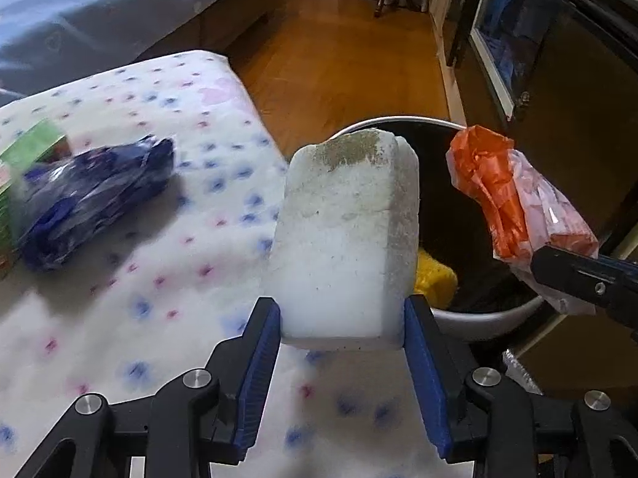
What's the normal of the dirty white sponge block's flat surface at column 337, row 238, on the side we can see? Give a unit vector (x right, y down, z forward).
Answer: x=-0.38, y=-0.41, z=-0.83
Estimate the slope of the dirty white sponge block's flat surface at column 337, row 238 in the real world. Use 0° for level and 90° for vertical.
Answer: 30°
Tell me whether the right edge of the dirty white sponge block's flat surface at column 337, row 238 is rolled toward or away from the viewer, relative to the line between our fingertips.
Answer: toward
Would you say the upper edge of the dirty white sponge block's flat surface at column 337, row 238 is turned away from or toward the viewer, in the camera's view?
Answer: away
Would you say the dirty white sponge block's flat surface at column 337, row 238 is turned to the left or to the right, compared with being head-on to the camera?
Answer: left
